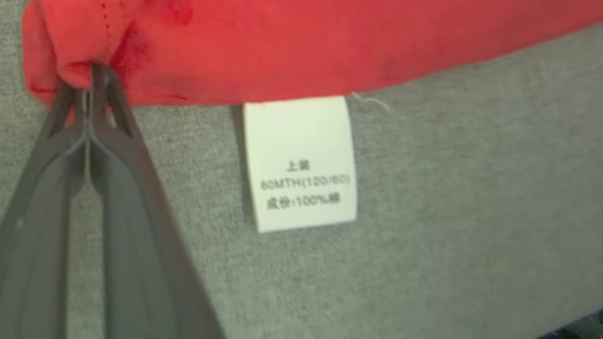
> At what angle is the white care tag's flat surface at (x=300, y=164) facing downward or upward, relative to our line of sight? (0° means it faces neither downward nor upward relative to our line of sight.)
Downward by 9°.
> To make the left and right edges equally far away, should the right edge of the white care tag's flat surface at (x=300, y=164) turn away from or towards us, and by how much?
Turn it towards us by 31°.
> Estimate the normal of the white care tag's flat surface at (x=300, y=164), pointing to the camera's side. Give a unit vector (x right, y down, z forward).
(0.51, 0.14, -0.85)
